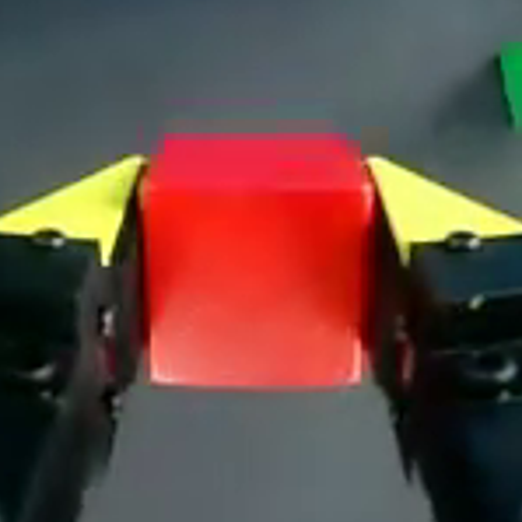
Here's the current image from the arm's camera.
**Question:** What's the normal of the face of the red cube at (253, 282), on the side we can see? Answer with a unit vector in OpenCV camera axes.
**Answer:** (-0.01, 0.43, -0.90)

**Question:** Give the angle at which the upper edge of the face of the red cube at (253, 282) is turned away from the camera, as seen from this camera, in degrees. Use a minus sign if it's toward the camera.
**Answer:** -27

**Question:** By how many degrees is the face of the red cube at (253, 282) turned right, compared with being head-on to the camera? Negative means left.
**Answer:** -1

